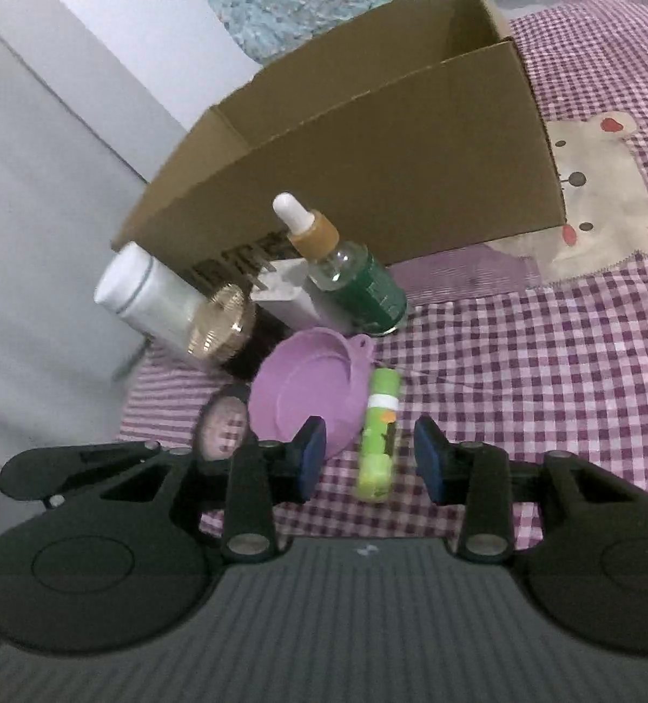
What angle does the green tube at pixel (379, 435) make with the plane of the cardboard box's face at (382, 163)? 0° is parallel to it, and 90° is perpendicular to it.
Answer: 89 degrees
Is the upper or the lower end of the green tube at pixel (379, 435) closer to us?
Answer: Lower
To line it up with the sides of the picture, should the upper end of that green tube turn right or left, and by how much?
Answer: Turn it 7 degrees left
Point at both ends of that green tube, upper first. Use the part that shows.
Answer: (387, 368) and (370, 501)
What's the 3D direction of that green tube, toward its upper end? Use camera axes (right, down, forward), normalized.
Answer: x=0.18, y=-0.89, z=0.42
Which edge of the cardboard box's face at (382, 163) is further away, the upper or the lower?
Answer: Lower
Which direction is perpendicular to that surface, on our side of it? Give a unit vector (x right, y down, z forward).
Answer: x=-0.16, y=0.89, z=-0.42
